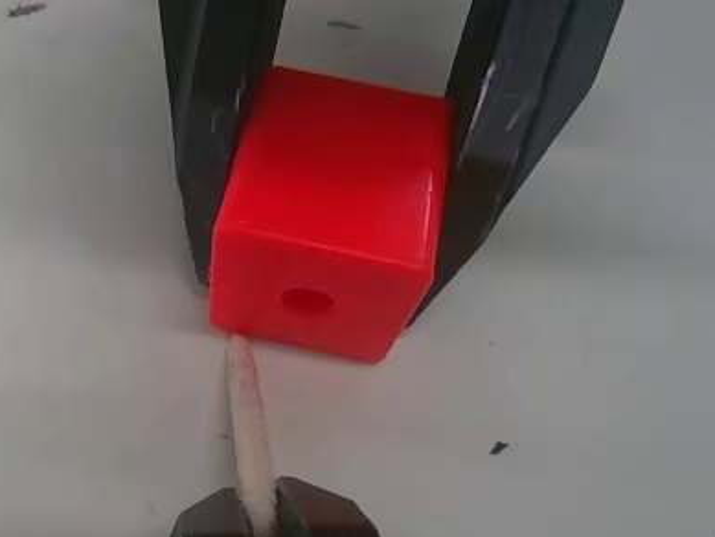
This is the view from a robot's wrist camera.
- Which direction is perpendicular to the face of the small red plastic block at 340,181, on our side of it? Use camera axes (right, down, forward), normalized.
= (0.18, -0.52, -0.84)
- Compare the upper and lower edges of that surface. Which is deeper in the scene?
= Upper.
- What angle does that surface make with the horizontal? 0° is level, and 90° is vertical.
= 1°.
